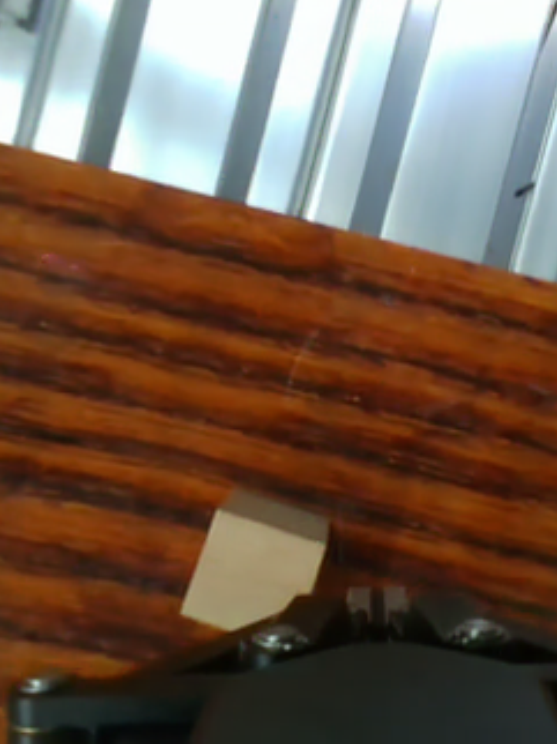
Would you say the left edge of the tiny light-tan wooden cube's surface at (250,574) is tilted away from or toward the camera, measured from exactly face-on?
away
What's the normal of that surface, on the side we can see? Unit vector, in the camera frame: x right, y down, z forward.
(-0.14, 0.03, -0.99)
